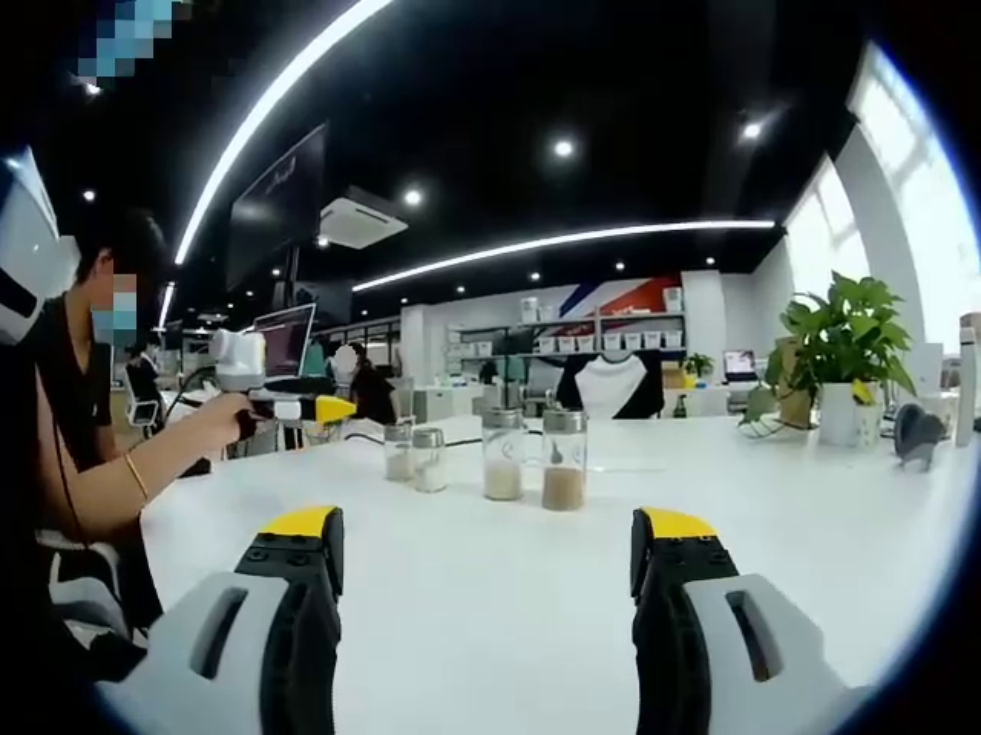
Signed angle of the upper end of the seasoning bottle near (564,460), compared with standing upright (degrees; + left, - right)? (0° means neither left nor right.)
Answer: 1
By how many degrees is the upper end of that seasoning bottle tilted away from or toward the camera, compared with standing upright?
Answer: 1° away from the camera
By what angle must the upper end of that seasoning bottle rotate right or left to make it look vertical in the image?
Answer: 0°
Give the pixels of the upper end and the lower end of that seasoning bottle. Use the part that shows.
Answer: (564,410) and (564,510)
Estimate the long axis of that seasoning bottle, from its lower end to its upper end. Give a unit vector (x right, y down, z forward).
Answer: [-0.04, -1.00, 0.04]
